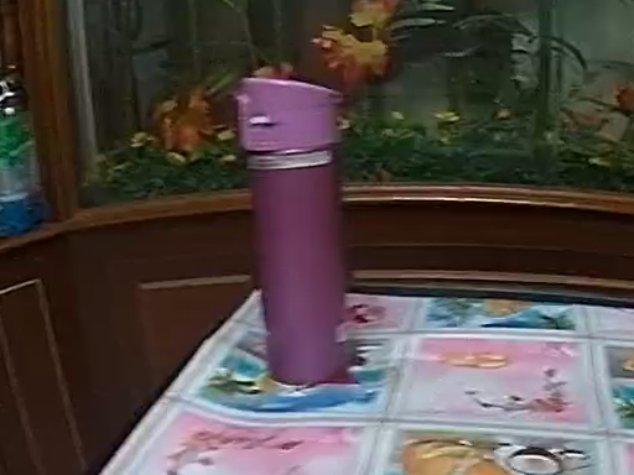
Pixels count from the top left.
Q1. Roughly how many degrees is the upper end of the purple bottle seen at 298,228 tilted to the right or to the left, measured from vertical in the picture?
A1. left by 4°

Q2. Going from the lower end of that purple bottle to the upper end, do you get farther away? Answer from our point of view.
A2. no

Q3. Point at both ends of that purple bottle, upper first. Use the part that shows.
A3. 289,74 and 310,384

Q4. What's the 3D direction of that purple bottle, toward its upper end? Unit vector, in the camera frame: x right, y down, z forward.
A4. [-0.07, -0.97, -0.25]

